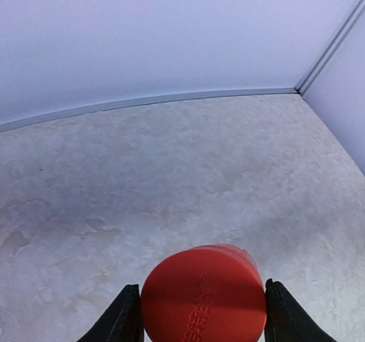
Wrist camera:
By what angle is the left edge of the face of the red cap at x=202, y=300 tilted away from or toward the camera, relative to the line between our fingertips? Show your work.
Normal (right, down, forward): (-0.18, -0.37, -0.91)
Line between the fingertips: (1.00, -0.02, -0.07)
Result: 6° away
